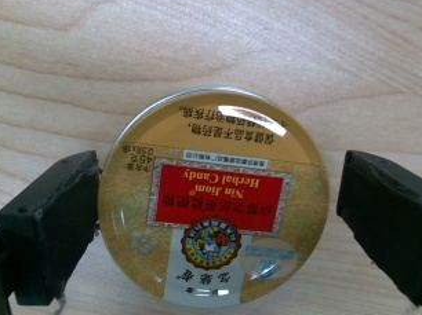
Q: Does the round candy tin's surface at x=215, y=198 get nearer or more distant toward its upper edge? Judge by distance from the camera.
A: nearer
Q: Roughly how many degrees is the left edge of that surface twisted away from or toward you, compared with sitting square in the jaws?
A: toward me by 4 degrees
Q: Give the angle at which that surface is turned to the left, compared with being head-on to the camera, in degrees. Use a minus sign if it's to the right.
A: -9
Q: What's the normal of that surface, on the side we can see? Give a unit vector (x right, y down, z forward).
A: (0.13, 0.25, -0.96)
